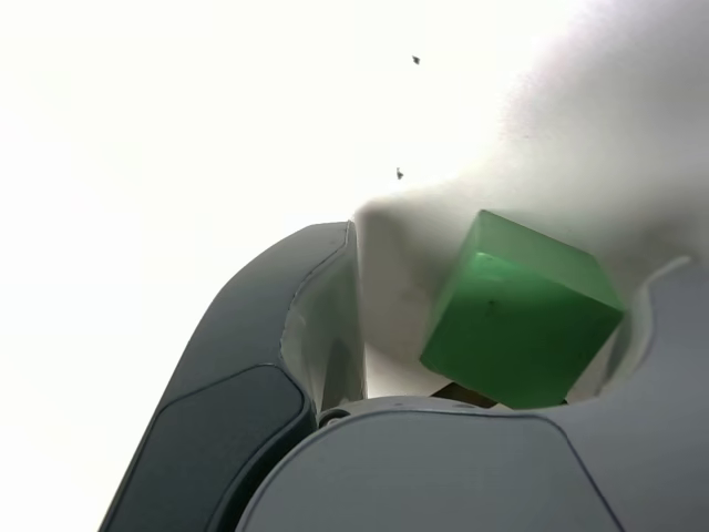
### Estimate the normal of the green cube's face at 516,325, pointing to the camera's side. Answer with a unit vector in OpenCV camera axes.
(-0.24, 0.33, -0.91)

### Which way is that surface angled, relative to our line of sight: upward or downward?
Down

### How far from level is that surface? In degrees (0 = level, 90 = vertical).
4°

